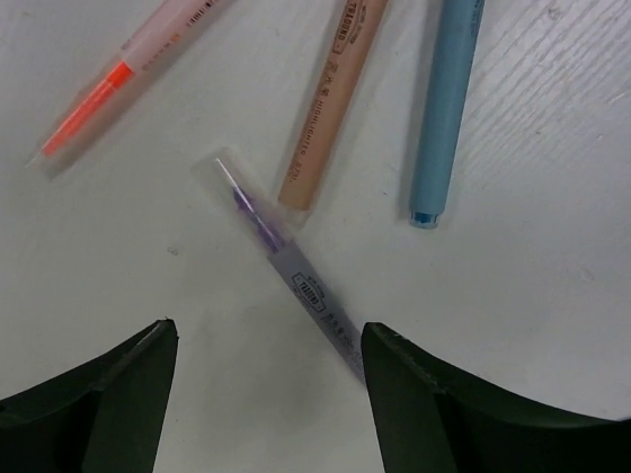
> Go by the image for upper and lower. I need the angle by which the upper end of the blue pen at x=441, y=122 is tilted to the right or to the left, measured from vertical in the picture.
Right by 10°
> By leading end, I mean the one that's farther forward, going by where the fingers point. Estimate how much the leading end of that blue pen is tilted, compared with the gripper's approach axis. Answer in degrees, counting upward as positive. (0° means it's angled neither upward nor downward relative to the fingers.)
63
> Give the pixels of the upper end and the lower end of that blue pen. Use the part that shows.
x=461, y=0 and x=422, y=228
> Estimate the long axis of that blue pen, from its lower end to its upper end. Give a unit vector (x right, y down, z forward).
(0.07, -0.95, -0.31)
